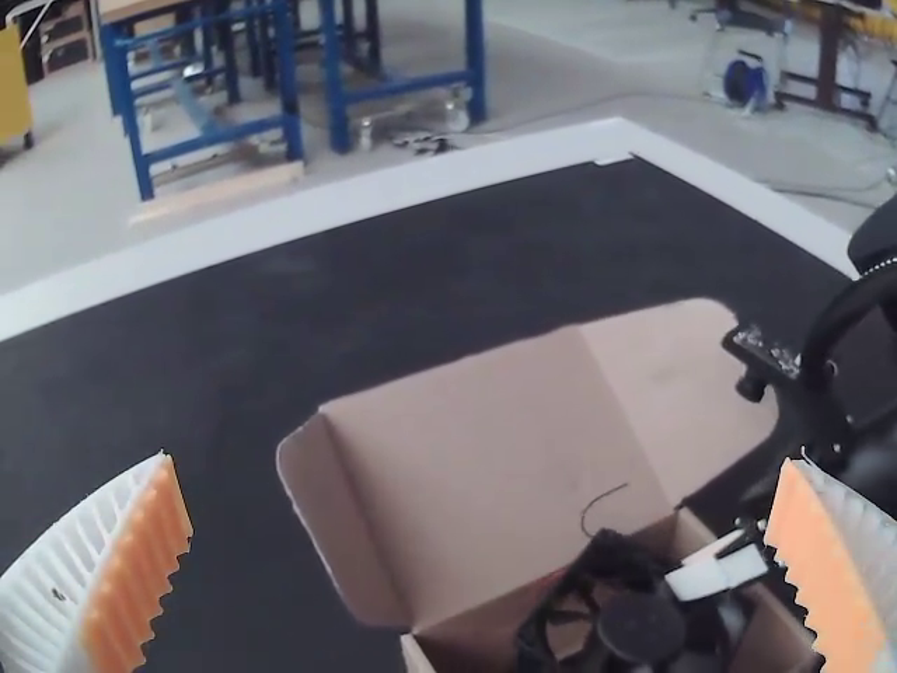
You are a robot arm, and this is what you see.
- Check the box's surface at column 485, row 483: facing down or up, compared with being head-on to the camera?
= Up.
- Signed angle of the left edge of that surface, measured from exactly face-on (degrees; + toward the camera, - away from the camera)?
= 15
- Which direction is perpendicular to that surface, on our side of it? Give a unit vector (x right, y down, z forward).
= x=0.21, y=-0.42, z=-0.88
